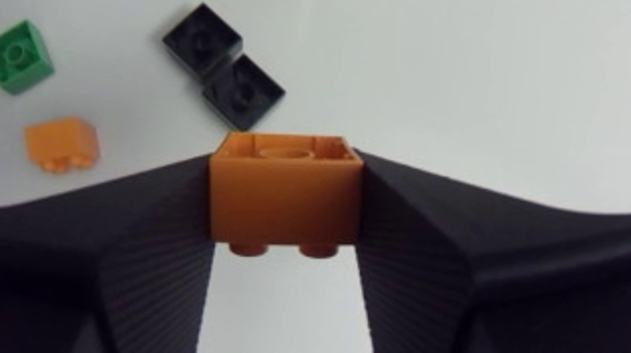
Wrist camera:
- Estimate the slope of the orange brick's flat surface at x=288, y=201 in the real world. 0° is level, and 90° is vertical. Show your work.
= Normal (right, down, forward): x=0.04, y=0.36, z=-0.93
Up: x=0.14, y=-0.08, z=-0.99
Result: 27°.
